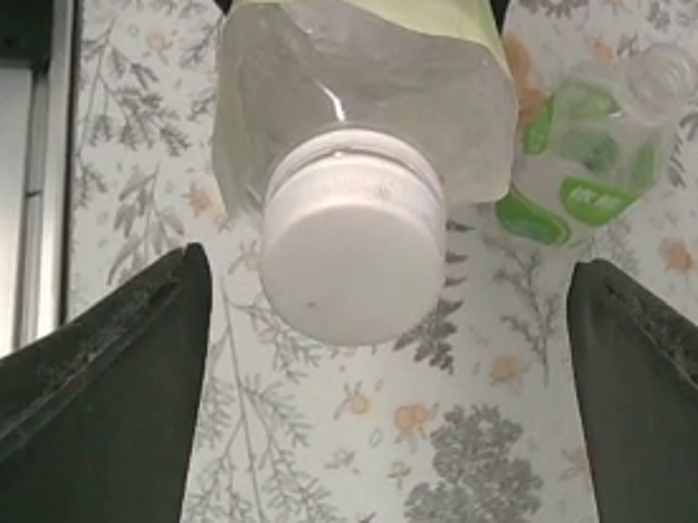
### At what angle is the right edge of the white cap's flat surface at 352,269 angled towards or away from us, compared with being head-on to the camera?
Away from us by 4 degrees

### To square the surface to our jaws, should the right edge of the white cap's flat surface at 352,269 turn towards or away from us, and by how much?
Turn it towards us by 6 degrees

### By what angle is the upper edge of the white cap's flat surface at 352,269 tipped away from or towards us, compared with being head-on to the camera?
Towards us by 38 degrees

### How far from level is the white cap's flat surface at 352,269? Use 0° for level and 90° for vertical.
57 degrees

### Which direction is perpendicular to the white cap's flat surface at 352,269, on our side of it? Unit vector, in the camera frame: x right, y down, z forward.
x=0.05, y=0.60, z=-0.80

